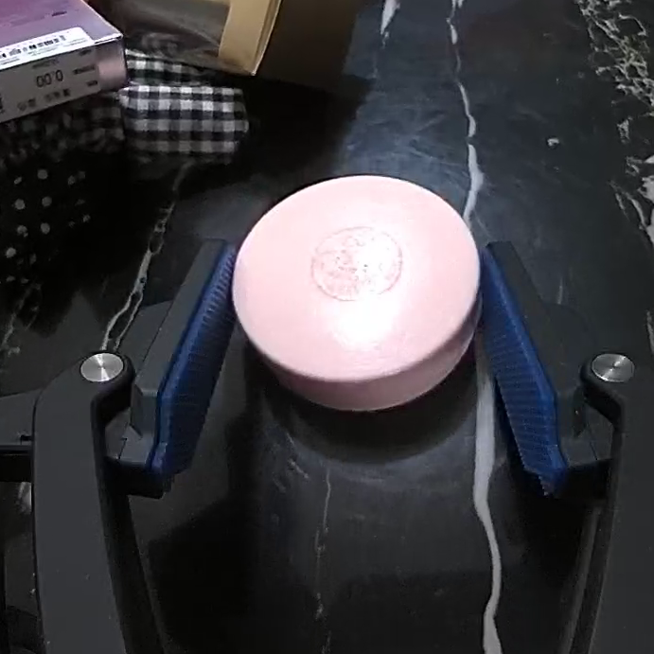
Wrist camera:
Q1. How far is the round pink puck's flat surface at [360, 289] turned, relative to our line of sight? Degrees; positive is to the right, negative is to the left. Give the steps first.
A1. Normal (right, down, forward): x=-0.14, y=-0.44, z=-0.89
Result: -6

